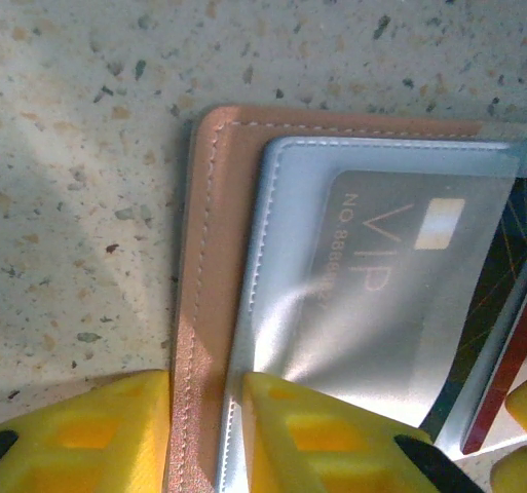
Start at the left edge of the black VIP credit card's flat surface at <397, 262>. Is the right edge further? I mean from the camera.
yes
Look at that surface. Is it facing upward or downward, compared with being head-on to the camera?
down
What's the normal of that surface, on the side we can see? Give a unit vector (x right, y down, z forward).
[0.43, 0.37, -0.83]
